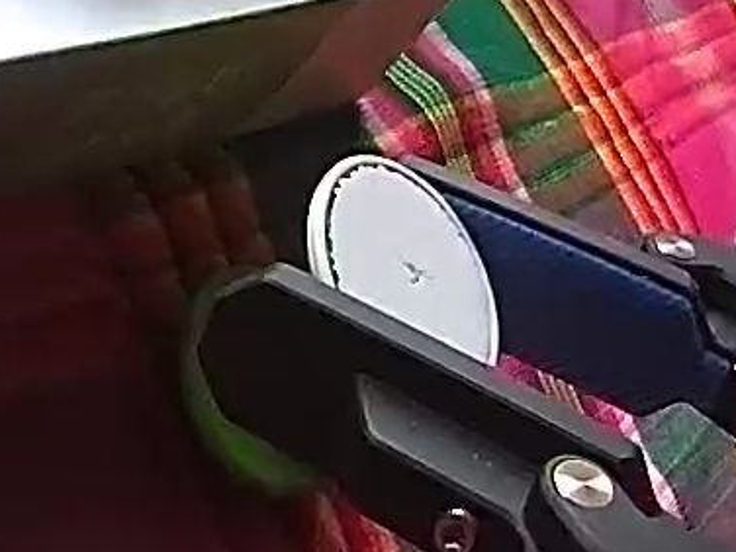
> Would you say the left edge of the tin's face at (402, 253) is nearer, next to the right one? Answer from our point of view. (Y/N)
Y
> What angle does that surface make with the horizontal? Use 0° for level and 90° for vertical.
5 degrees
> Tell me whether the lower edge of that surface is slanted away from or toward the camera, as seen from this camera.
toward
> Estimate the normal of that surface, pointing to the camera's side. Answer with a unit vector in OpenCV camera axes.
x=0.68, y=-0.42, z=-0.61
